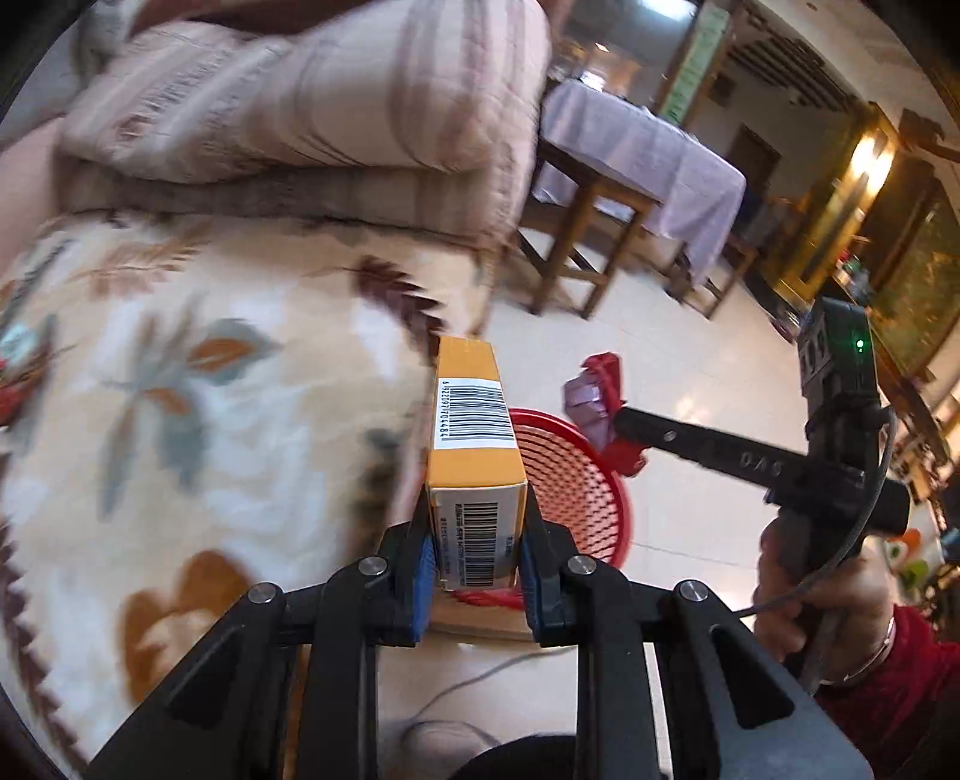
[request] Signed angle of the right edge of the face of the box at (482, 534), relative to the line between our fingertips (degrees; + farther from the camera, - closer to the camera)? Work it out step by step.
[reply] Normal (right, down, forward): (0.02, 0.44, -0.90)
Line between the fingertips: (1.00, 0.01, 0.02)
Result: 0
